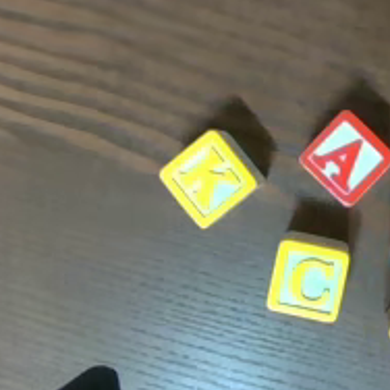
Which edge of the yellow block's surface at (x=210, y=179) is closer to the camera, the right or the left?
The right edge.
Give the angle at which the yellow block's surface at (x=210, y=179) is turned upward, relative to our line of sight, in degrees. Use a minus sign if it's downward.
-3
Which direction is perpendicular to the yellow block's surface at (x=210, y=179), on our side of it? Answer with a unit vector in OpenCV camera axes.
x=-0.22, y=0.07, z=-0.97
